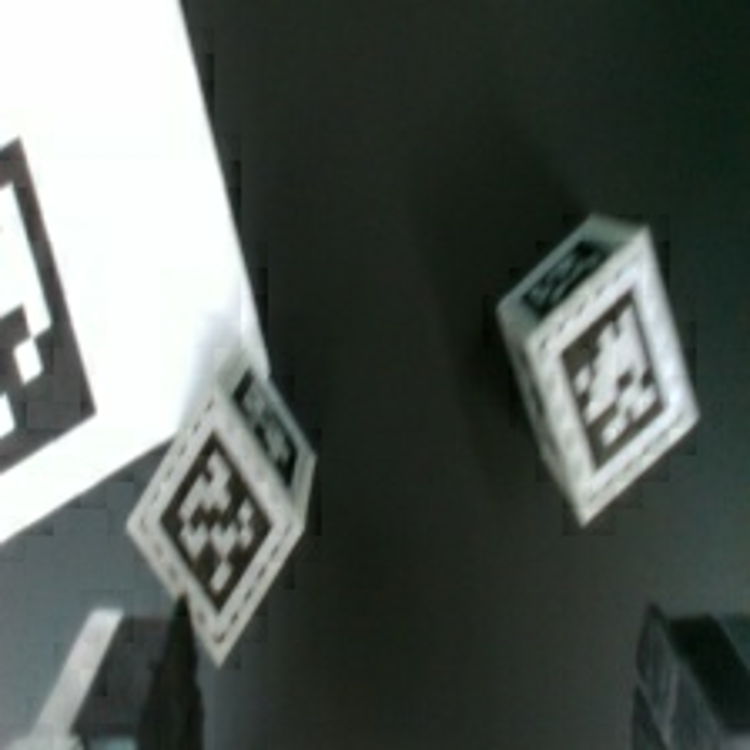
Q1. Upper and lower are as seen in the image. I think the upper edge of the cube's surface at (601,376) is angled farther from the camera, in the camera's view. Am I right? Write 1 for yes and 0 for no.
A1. 0

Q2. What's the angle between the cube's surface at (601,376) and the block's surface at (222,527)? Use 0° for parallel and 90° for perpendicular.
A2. 1 degree.

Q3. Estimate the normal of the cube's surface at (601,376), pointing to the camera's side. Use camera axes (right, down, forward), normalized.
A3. (-0.01, 0.22, -0.98)

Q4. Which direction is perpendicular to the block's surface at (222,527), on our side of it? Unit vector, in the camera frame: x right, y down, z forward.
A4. (0.00, 0.21, -0.98)

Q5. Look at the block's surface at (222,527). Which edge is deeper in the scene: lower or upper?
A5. Lower.

